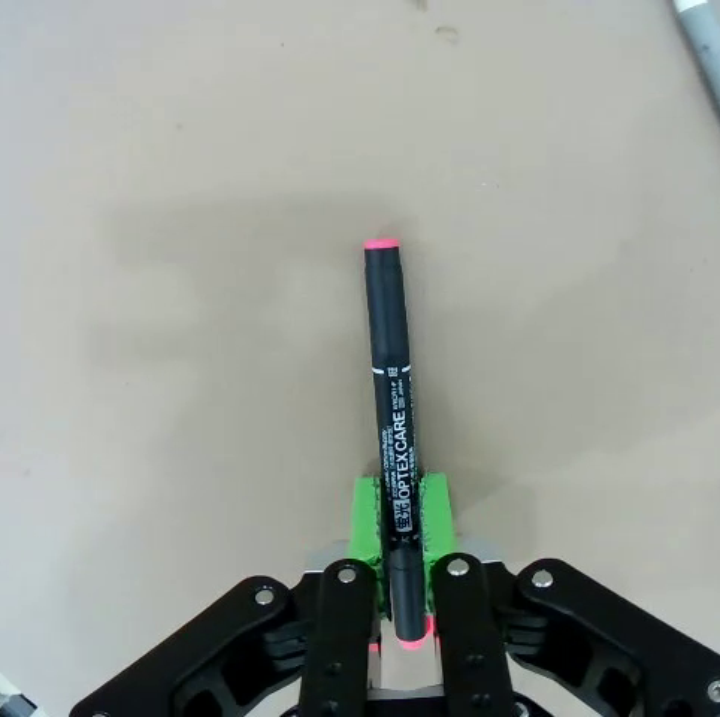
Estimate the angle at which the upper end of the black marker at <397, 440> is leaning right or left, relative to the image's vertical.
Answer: left by 5 degrees
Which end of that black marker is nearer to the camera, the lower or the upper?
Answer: upper
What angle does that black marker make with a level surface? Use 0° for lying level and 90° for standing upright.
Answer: 10 degrees
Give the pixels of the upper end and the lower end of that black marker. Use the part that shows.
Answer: <380, 239> and <412, 641>
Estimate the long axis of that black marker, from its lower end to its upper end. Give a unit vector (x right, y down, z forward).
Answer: [-0.09, -0.99, -0.08]
